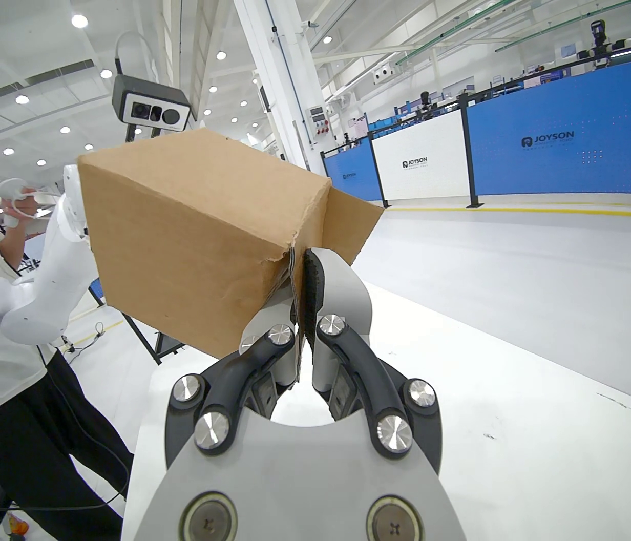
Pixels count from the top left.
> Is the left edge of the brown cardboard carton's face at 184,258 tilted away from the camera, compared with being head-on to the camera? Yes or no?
yes
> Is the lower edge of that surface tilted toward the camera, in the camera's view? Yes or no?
no
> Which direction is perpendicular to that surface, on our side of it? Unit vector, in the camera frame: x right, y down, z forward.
[-0.19, 0.54, -0.82]
